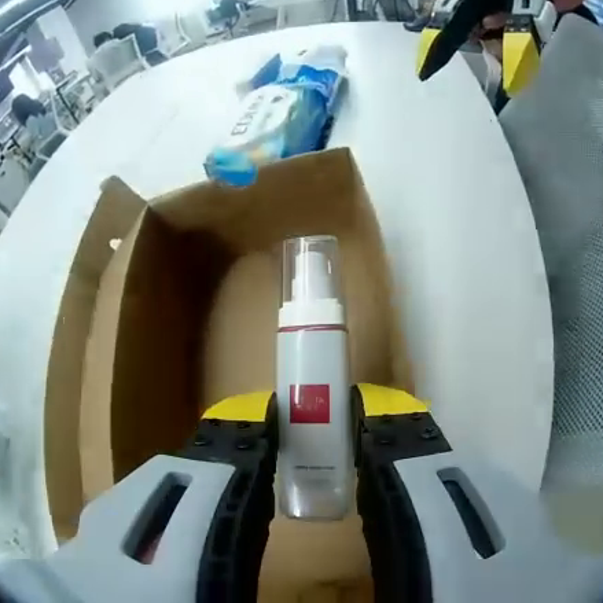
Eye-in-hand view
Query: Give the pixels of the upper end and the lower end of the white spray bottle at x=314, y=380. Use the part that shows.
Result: x=310, y=235 and x=316, y=521
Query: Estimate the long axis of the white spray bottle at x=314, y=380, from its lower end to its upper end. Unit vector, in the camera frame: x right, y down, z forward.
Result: [-0.01, -0.93, 0.37]
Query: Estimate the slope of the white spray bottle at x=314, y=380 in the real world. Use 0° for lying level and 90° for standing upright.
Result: 2 deg
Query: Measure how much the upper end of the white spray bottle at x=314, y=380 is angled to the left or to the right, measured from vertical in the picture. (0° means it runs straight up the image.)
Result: Left by 1 deg
